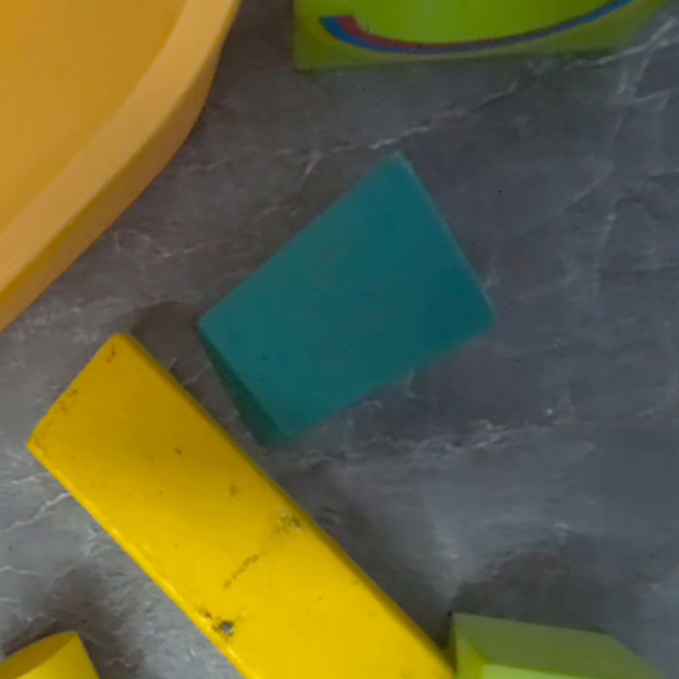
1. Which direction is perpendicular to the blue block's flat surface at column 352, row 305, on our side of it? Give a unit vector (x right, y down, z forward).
(-0.51, 0.37, -0.77)
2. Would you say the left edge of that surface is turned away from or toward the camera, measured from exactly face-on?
away from the camera
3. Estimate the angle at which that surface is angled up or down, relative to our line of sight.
down by 24 degrees
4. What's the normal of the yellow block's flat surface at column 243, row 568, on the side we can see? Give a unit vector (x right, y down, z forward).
(0.08, -0.03, -1.00)
